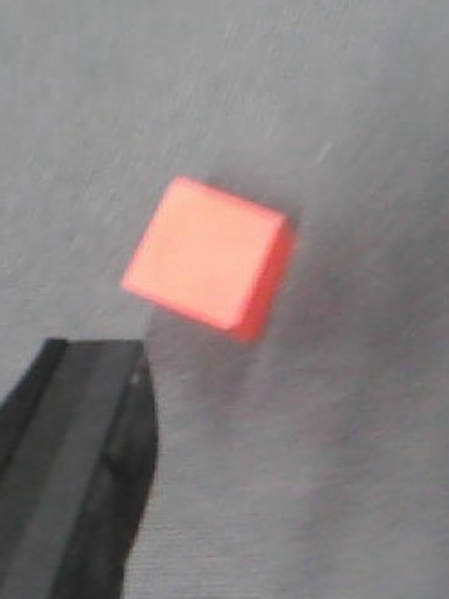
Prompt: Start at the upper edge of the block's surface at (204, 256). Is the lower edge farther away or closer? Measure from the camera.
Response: closer

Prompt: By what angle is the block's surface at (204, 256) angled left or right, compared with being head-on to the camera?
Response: 10 degrees left

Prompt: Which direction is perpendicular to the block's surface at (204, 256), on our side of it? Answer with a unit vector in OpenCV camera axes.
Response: x=-0.16, y=-0.19, z=-0.97

